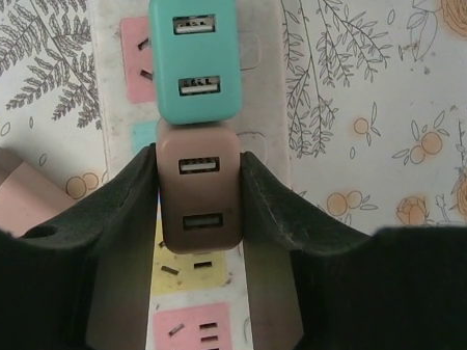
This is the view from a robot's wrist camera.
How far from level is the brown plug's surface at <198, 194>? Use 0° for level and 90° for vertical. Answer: 1 degree
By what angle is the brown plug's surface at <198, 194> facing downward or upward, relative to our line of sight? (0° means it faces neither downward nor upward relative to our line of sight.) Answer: 19 degrees down
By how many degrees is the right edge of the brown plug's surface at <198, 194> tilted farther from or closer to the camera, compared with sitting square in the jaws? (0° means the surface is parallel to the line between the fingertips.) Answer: 6 degrees farther
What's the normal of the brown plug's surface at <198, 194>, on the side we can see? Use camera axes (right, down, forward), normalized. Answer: (0.17, 0.27, -0.95)
